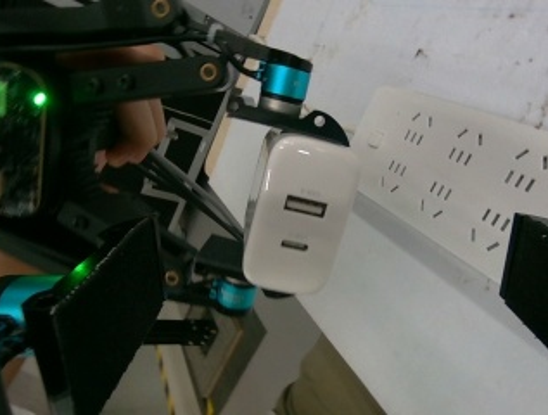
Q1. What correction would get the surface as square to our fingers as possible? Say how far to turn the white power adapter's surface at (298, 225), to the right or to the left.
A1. Turn it 1 deg to the left

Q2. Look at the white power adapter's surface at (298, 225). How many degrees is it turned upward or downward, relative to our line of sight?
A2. 21 deg downward

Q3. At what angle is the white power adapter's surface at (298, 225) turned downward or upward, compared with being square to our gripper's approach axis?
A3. 0 deg

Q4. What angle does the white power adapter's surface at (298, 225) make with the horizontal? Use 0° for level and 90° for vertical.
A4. 61 deg

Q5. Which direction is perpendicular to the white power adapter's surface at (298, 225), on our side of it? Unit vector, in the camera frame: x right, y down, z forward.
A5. [-0.02, 0.31, -0.95]

